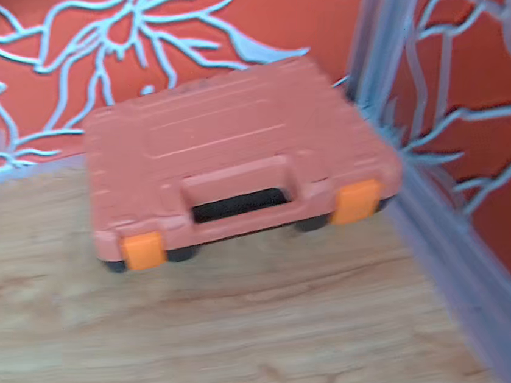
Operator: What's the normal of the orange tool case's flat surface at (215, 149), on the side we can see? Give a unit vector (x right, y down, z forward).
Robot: [0.02, -0.70, -0.72]
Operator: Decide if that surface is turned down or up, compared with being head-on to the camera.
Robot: Up
